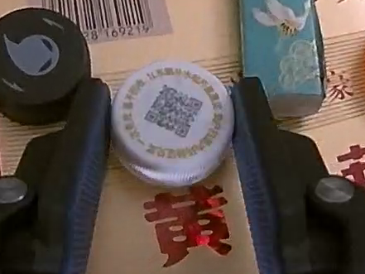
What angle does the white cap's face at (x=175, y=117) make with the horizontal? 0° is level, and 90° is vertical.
2°
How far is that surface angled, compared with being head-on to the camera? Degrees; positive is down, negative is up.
-21
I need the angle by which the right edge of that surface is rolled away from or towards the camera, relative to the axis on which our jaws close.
away from the camera by 6°
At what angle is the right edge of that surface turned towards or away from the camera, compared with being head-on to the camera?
away from the camera by 8°
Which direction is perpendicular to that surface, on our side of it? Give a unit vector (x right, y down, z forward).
(0.14, -0.31, -0.94)
